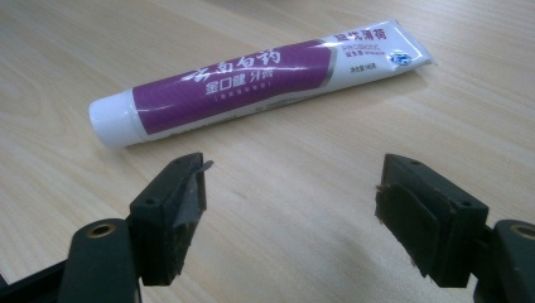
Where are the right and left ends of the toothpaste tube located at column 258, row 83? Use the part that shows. column 429, row 36 and column 94, row 128
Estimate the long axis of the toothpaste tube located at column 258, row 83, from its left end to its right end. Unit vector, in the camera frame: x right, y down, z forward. x=0.94, y=-0.30, z=0.17
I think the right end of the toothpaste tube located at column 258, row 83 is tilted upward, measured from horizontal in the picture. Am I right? Yep
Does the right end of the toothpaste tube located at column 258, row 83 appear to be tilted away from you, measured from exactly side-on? Yep
